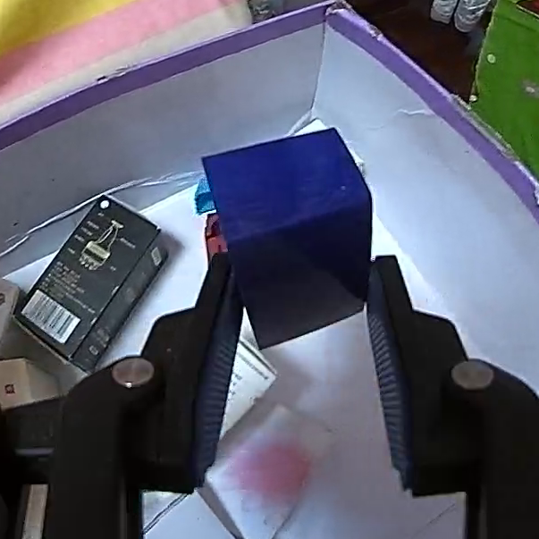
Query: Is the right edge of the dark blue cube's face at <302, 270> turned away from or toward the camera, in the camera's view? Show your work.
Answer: Normal (right, down, forward): (0.29, 0.81, -0.51)
Result: away from the camera
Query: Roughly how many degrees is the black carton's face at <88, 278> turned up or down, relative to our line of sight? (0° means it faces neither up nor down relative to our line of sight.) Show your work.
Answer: Normal (right, down, forward): (0.07, -0.33, -0.94)
Result: up by 19 degrees
